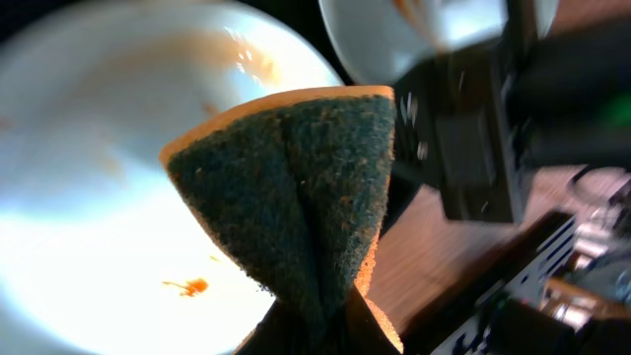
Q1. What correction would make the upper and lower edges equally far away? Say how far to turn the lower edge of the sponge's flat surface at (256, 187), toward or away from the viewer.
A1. turn it toward the viewer by 2°

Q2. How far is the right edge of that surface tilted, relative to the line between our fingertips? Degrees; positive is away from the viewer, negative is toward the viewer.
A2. 7

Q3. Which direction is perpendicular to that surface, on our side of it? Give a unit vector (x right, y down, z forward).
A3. x=0.13, y=0.01, z=-0.99

